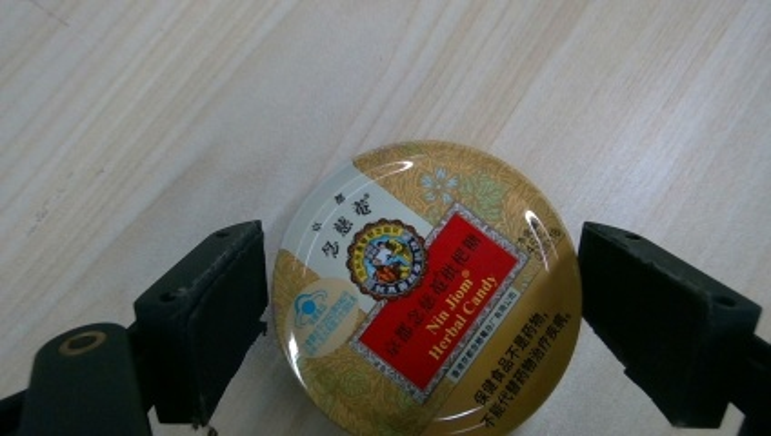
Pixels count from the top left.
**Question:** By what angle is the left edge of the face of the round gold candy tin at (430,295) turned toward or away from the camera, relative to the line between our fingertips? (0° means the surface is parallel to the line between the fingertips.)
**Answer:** 1° toward the camera.

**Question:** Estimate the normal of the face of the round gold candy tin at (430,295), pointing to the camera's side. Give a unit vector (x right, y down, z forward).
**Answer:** x=0.01, y=-0.12, z=-0.99

